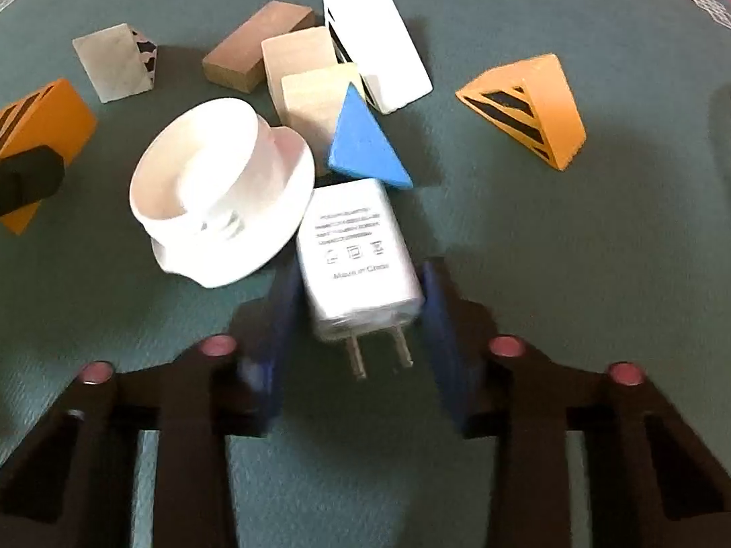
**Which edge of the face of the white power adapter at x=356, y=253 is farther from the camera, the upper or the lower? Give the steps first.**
Normal (right, down, forward): x=-0.04, y=-0.41, z=-0.91
Result: upper

